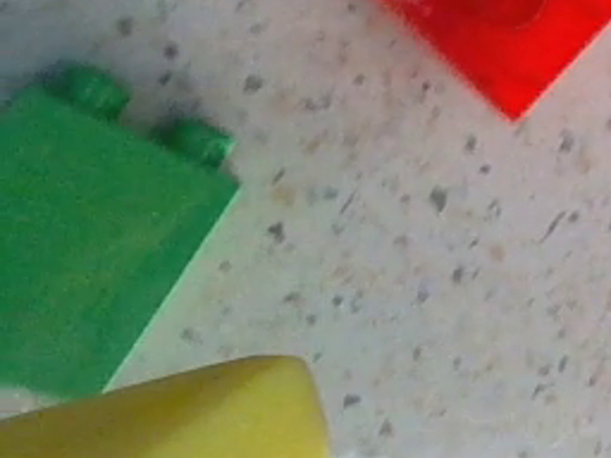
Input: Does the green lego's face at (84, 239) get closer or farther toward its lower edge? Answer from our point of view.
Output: Farther.
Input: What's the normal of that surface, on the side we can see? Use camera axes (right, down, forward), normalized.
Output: (0.15, 0.27, -0.95)
